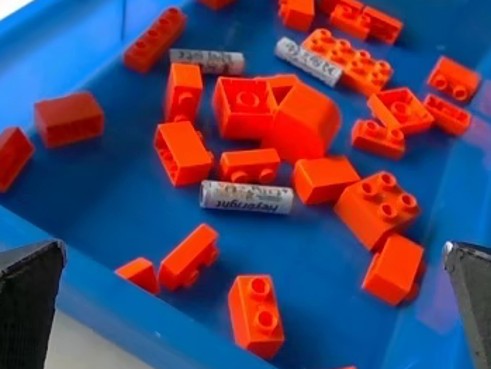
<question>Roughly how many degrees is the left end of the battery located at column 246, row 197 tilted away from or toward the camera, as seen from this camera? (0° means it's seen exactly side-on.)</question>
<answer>17 degrees toward the camera</answer>
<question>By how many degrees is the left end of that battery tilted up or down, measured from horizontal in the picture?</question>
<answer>5 degrees up</answer>
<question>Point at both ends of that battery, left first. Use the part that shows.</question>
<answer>column 200, row 193 and column 292, row 201</answer>
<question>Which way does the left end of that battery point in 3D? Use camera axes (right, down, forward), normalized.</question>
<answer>(-0.95, -0.09, -0.30)</answer>
